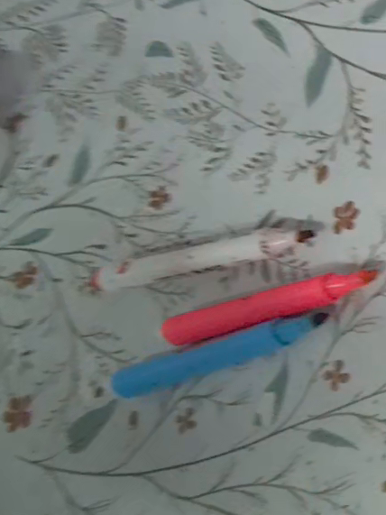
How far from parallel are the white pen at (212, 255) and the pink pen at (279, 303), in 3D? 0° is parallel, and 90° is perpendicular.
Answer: 4°
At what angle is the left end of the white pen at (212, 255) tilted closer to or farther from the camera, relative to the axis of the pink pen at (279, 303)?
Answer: 1° farther from the camera
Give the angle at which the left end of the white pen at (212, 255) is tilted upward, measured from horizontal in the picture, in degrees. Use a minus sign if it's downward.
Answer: -12
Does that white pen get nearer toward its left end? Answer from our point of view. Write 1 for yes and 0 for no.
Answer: 0
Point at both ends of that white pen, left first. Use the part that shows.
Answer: (90, 281) and (314, 234)
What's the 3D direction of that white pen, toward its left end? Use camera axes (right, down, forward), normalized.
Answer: [-0.70, 0.15, 0.70]
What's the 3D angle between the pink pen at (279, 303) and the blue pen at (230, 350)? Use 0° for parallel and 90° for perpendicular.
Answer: 2°
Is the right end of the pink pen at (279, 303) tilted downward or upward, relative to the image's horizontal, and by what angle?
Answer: 16° upward
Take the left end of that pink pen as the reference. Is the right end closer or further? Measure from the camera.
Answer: closer
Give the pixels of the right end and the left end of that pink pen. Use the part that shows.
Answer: (377, 275) and (162, 336)
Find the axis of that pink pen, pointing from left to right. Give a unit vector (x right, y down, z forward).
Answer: [0.69, -0.22, -0.69]
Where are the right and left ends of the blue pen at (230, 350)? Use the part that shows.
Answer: (329, 318) and (111, 388)
